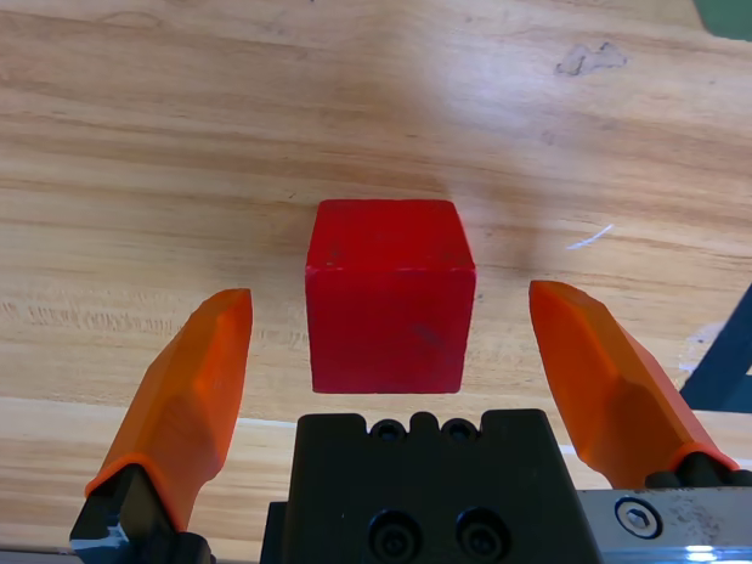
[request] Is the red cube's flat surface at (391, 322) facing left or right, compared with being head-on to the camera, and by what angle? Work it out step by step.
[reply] Normal (right, down, forward): x=0.02, y=0.48, z=-0.88
Result: Right by 3°
